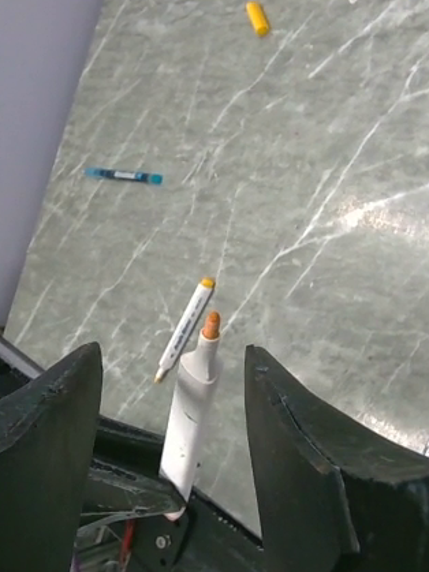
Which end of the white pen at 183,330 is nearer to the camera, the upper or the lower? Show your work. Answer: Ends: upper 210,278; lower 156,383
Axis, lower to upper (right, down, forward): x=0.45, y=-0.87, z=-0.22
Result: The upper end.
